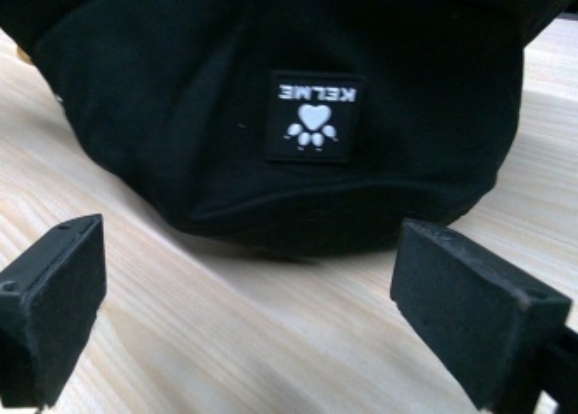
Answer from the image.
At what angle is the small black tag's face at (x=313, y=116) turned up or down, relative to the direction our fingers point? Down by 6 degrees
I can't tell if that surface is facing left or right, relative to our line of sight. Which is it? Right
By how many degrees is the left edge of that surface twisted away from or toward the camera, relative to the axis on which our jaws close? Away by 4 degrees
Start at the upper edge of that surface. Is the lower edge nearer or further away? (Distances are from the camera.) Further away
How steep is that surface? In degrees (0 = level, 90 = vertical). 71 degrees
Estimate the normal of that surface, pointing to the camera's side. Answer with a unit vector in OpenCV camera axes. [0.13, 0.40, -0.91]
